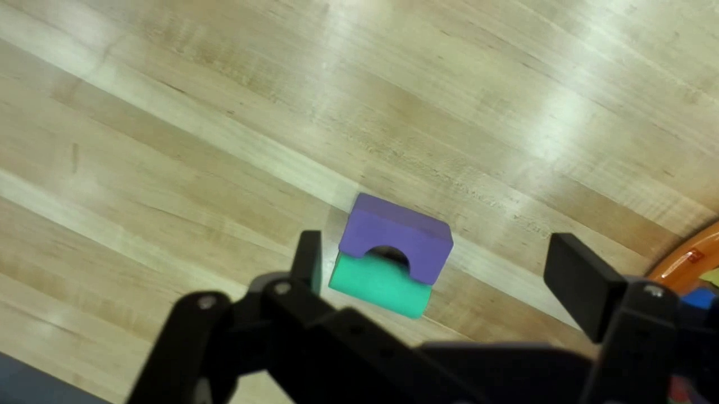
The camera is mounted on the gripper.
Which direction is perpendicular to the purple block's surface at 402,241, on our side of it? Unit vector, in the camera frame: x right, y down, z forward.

(-0.11, 0.26, -0.96)

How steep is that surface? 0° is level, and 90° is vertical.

4 degrees.

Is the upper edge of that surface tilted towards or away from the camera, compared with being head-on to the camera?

Towards.

